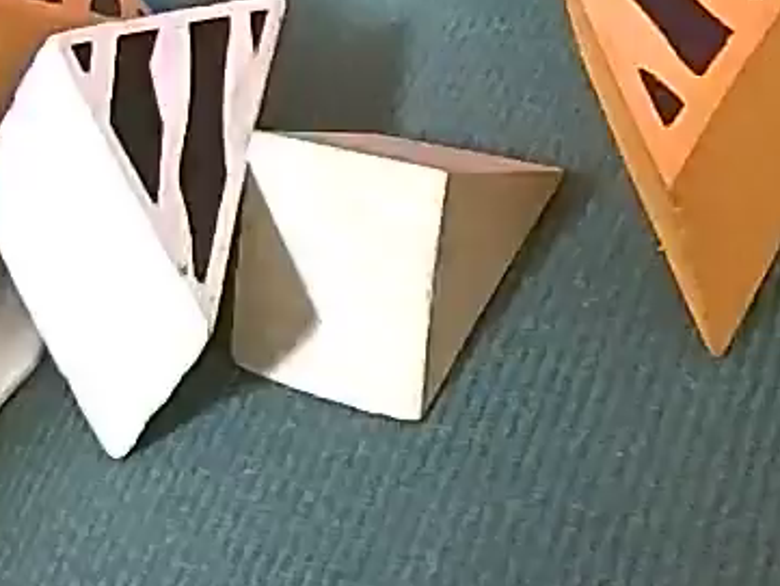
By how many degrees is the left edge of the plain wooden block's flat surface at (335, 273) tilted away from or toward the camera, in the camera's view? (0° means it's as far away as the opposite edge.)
35° away
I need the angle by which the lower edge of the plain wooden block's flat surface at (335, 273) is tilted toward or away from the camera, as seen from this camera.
6° away
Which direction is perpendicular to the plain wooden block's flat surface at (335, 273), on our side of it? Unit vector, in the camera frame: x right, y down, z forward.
(-0.54, 0.10, -0.83)
